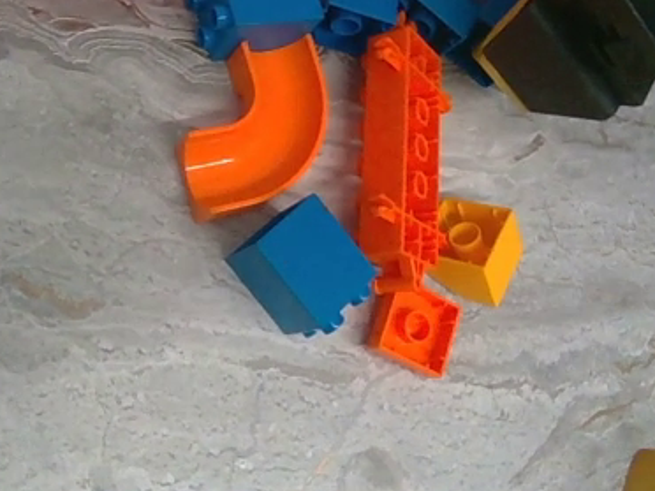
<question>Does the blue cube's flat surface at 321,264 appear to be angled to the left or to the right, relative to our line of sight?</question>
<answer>To the right</answer>
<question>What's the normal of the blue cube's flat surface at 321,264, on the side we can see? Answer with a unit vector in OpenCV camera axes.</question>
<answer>x=0.42, y=-0.15, z=-0.89</answer>
